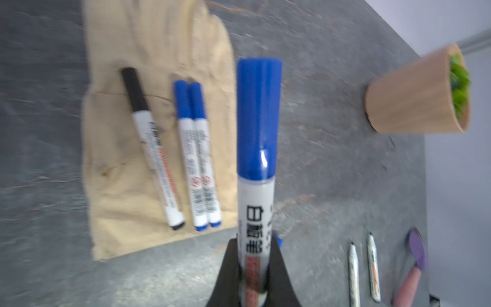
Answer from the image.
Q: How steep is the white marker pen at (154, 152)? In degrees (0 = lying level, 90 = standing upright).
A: 1 degree
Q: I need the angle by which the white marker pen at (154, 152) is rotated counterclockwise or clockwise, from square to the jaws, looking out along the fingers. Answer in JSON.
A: {"direction": "counterclockwise", "degrees": 16}
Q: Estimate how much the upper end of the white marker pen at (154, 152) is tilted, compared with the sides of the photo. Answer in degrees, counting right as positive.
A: -18
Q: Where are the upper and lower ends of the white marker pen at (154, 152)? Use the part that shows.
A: (127, 67) and (178, 228)
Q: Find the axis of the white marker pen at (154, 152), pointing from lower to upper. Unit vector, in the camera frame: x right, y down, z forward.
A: (-0.27, -0.96, -0.12)
